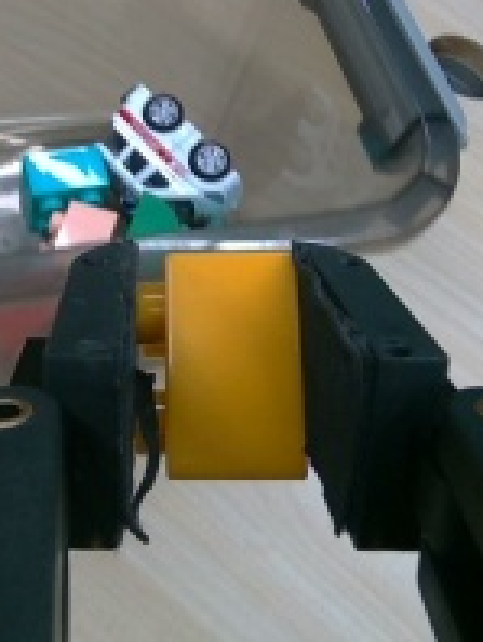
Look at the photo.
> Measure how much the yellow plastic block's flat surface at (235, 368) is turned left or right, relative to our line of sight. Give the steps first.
Normal (right, down, forward): [0.09, -0.17, -0.98]
Result: 5° right
